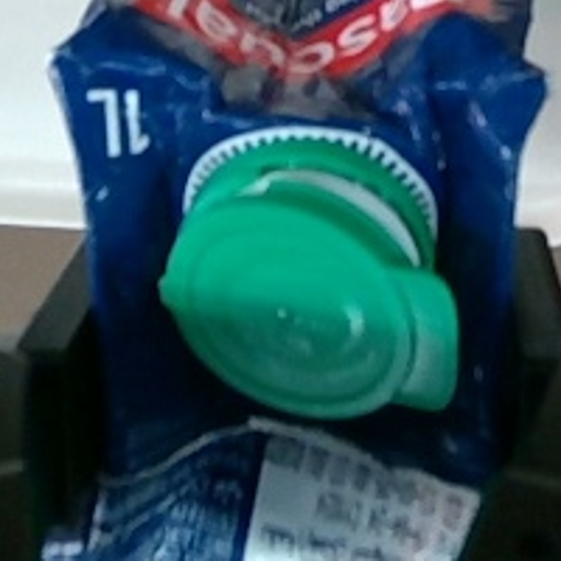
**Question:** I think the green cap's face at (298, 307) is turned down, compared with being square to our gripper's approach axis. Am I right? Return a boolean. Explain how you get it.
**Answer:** Normal (right, down, forward): x=-0.26, y=0.64, z=-0.72
Fingers: x=0.09, y=-0.44, z=0.89
Result: True

